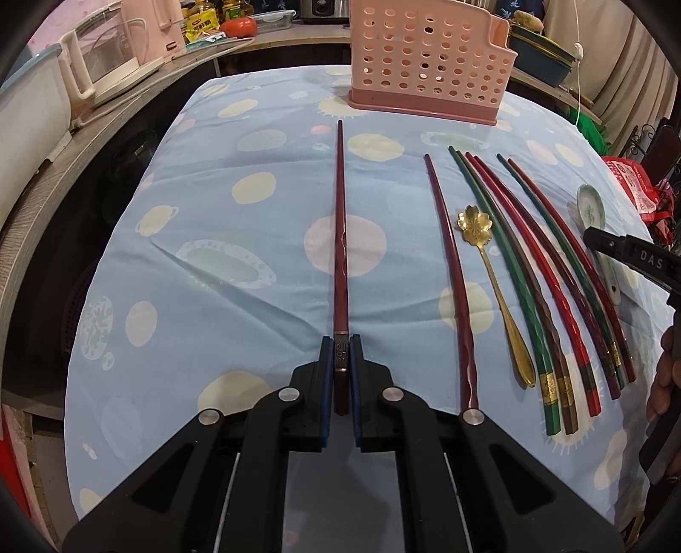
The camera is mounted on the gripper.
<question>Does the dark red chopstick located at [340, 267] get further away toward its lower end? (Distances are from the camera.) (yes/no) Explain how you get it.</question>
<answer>Ends: lower [341, 415]; upper [340, 120]
Axis, upper to lower (right, down, forward): [0.00, 0.87, -0.49]
Result: no</answer>
